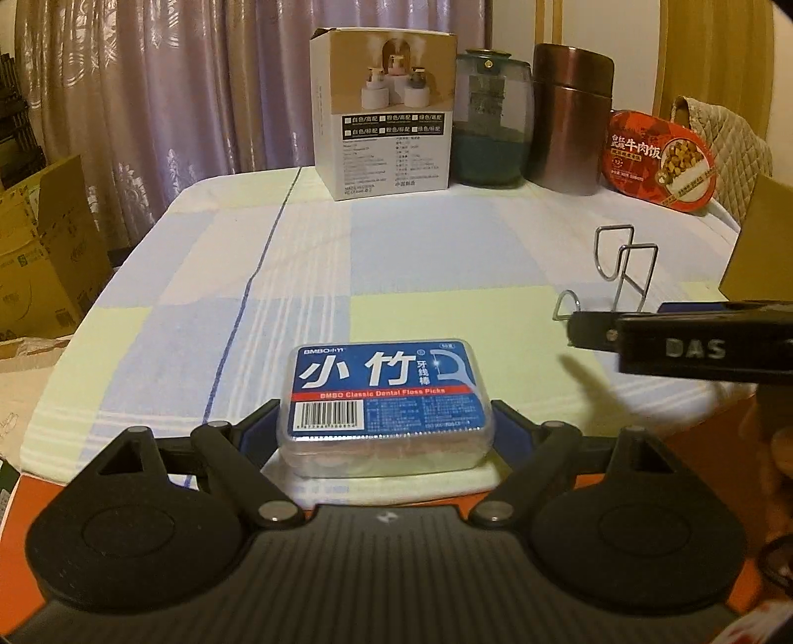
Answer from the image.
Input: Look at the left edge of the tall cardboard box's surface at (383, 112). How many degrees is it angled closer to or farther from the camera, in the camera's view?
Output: 18 degrees closer
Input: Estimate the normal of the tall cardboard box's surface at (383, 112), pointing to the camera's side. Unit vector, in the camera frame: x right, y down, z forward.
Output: (0.33, 0.61, -0.72)
